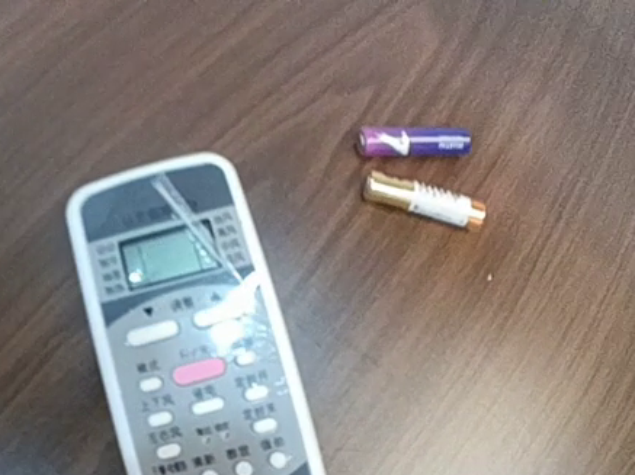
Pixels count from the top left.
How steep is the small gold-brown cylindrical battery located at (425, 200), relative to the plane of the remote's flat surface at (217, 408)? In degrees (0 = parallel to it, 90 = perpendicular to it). 1 degree
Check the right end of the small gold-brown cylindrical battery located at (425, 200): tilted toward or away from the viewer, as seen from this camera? Away from the viewer
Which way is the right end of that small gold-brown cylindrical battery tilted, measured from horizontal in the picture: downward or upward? Downward
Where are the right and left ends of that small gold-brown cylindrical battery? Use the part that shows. (485, 219) and (364, 184)
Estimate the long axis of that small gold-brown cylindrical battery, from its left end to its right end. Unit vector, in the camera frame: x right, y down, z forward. x=0.97, y=0.21, z=0.10
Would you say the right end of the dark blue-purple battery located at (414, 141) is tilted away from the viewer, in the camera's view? Yes
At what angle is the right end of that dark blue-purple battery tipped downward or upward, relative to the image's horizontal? 1 degree downward
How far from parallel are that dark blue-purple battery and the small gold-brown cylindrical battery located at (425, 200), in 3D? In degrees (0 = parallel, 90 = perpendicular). 19 degrees
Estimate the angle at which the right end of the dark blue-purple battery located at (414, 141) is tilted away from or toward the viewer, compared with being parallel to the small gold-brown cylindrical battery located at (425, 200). 12 degrees away from the viewer
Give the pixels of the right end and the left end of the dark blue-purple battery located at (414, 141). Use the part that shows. (471, 143) and (357, 141)
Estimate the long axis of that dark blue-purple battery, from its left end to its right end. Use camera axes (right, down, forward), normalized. x=0.96, y=-0.08, z=0.25
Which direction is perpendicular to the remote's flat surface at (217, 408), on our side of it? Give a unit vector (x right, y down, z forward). x=0.19, y=-0.33, z=-0.92
